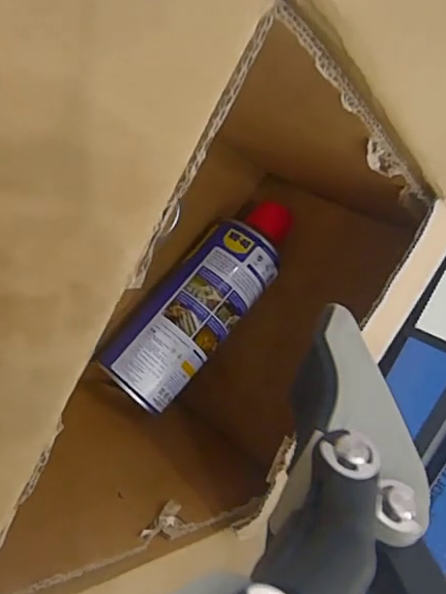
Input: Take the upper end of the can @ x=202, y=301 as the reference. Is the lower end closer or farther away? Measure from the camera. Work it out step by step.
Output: Ends: lower x=125, y=391; upper x=283, y=206
Axis, upper to lower (right, down, forward): (-0.61, 0.75, -0.26)
Result: Closer
